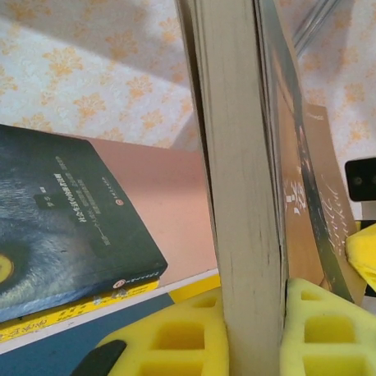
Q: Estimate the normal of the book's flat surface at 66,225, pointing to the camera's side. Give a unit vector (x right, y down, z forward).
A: [0.53, -0.71, -0.47]
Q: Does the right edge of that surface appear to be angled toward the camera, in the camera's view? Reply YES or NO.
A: NO
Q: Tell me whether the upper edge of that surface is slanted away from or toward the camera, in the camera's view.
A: away from the camera
